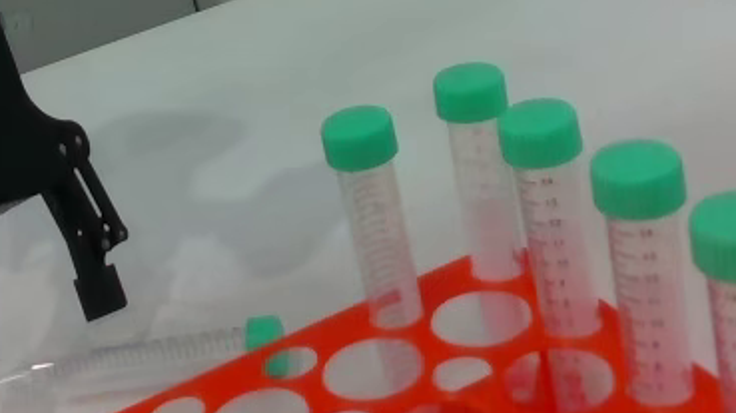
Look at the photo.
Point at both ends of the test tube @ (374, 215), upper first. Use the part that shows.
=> (351, 108) and (399, 328)
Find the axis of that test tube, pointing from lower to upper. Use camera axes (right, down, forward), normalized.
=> x=-0.16, y=-0.79, z=-0.60
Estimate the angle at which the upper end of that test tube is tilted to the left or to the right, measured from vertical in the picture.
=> 12° left.
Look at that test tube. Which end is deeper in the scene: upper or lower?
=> Lower.
